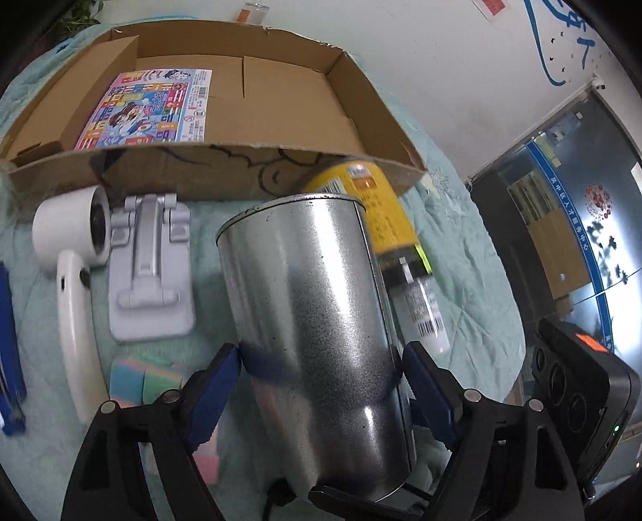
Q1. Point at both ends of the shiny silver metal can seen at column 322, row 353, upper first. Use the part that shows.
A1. column 289, row 196 and column 358, row 505

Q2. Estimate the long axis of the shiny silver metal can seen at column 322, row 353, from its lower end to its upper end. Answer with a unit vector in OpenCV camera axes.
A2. (-0.21, -0.95, 0.22)

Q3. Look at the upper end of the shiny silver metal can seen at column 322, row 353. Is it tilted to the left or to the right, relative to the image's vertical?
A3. To the left.

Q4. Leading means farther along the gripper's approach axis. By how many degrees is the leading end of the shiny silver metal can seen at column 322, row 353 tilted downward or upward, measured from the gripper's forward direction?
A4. 65 deg upward.

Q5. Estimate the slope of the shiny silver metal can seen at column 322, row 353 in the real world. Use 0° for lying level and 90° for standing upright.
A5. 6 deg.

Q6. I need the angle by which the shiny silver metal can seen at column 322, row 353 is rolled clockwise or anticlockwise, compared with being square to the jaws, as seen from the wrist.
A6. 14 deg anticlockwise.

